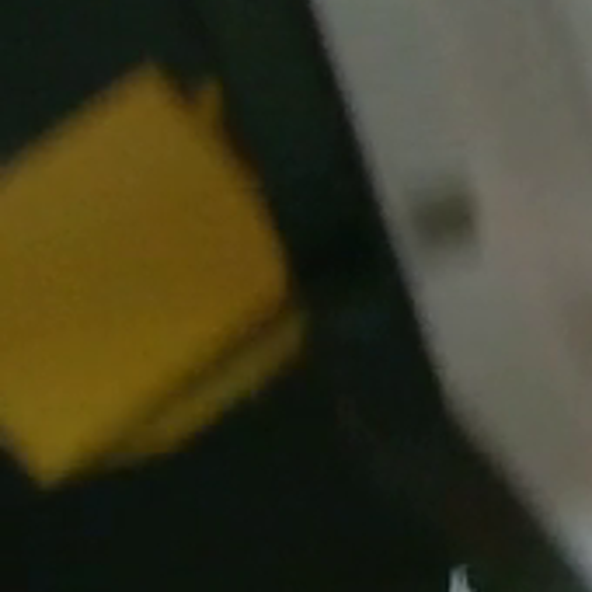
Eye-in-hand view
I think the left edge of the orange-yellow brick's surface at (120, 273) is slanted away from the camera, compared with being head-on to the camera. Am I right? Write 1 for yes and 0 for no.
1
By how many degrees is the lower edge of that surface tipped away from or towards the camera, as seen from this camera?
Away by 1°
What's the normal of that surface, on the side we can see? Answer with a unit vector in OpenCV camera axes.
(-0.33, 0.03, -0.94)
